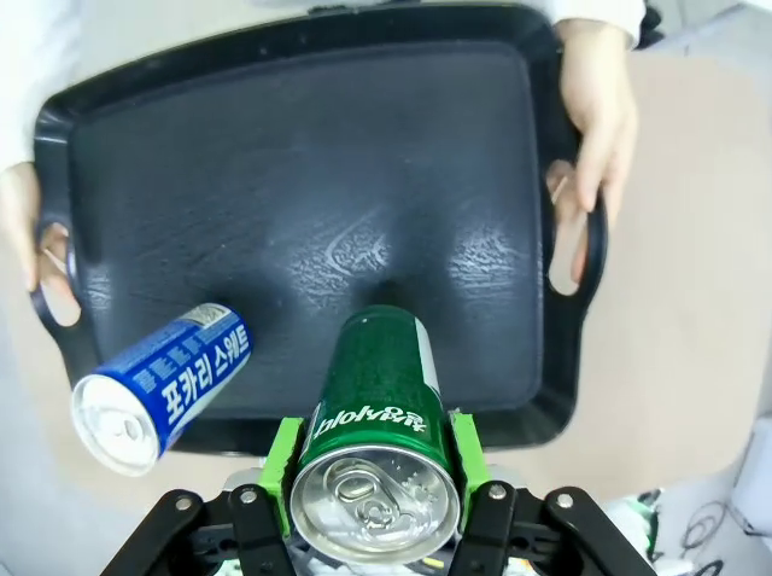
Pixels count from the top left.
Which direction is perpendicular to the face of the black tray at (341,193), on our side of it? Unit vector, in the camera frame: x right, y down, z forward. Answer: [-0.03, 0.21, -0.98]
